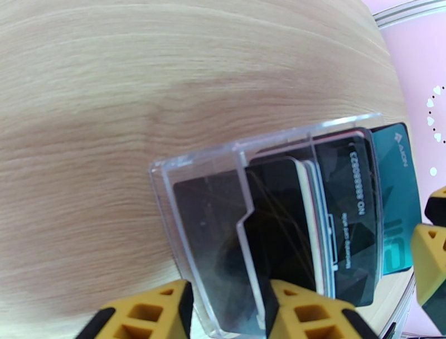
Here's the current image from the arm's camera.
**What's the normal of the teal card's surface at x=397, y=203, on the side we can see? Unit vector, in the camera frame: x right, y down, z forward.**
[-0.34, 0.10, -0.94]

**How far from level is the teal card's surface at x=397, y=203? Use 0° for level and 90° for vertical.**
51 degrees

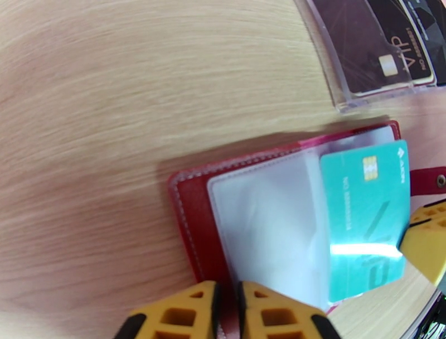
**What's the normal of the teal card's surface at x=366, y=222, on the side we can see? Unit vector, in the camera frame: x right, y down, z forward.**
[-0.14, 0.07, -0.99]

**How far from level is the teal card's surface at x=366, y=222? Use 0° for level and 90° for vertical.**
26 degrees

